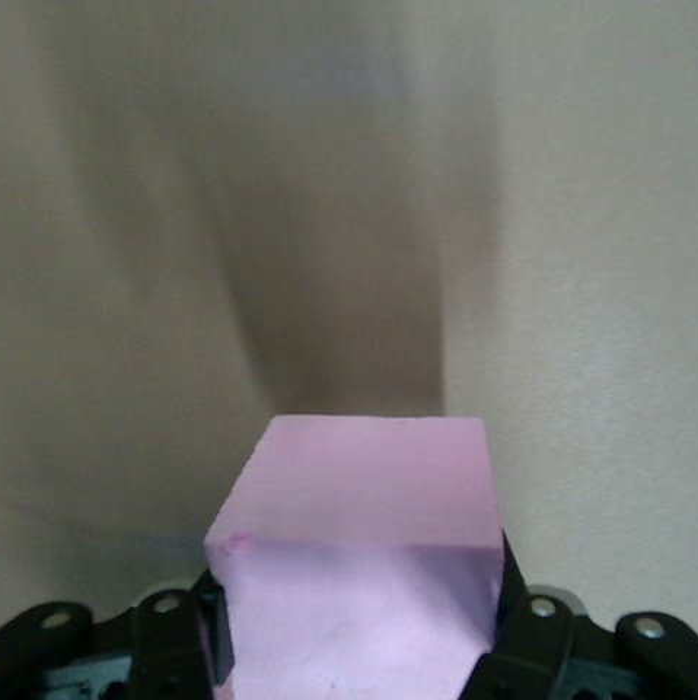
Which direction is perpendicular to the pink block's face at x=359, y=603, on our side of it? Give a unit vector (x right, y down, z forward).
[-0.15, 0.30, -0.94]
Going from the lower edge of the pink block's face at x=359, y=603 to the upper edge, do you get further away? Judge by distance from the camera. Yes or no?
no
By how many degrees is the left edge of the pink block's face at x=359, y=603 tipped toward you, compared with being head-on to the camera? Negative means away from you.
-9
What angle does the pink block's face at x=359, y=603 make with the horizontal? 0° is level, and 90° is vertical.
4°
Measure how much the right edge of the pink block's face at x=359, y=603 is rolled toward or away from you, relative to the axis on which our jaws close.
toward by 3°
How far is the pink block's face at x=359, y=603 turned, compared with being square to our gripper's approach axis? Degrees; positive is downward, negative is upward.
13
